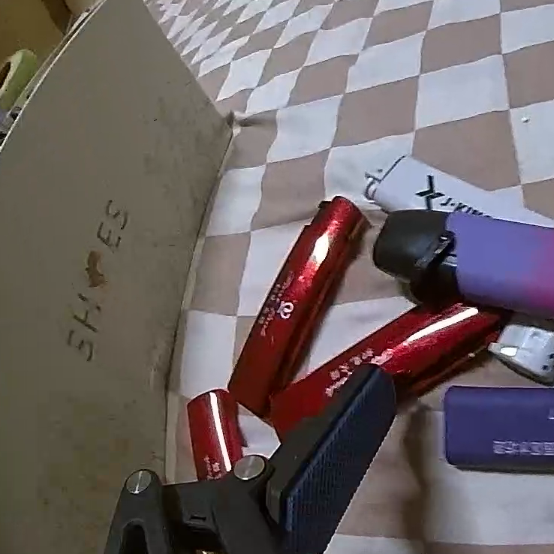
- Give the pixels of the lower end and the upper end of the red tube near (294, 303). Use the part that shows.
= (247, 409) and (351, 201)
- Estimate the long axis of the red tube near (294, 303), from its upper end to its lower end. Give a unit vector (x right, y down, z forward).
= x=-0.51, y=0.86, z=-0.06
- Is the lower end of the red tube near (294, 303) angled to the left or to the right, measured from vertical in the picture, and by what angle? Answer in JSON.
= {"direction": "left", "degrees": 26}
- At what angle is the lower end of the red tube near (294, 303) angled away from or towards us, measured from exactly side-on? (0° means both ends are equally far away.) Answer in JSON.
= {"direction": "towards", "degrees": 2}
